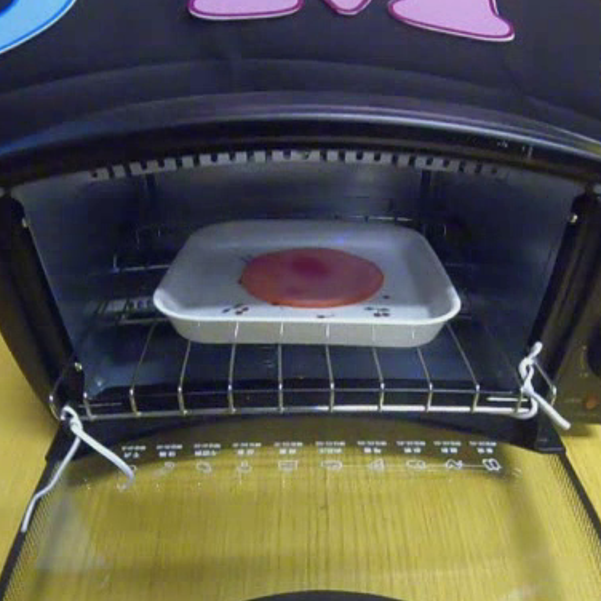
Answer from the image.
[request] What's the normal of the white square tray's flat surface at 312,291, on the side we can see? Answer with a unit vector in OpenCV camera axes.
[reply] [0.00, -0.84, -0.54]
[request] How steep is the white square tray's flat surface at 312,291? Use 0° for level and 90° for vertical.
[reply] 3°
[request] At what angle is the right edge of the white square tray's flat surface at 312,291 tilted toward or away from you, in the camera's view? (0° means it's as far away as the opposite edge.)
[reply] 2° away
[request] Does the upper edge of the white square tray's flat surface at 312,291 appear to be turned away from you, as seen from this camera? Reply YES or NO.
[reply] YES
